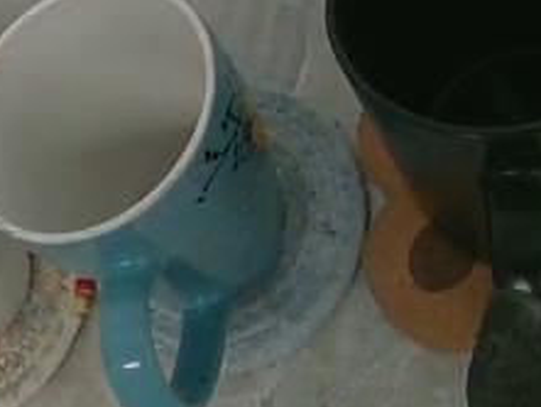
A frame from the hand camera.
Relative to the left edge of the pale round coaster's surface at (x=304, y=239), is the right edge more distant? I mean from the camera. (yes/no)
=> no
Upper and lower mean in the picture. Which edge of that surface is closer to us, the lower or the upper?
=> lower
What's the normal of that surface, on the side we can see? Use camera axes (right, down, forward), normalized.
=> [-0.32, -0.37, -0.87]
